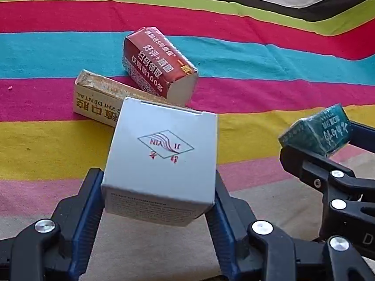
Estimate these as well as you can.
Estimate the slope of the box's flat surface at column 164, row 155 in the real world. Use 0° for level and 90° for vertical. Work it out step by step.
Normal (right, down, forward): (0.24, -0.45, -0.86)
Up: (0.33, -0.54, -0.78)
Result: 8°.

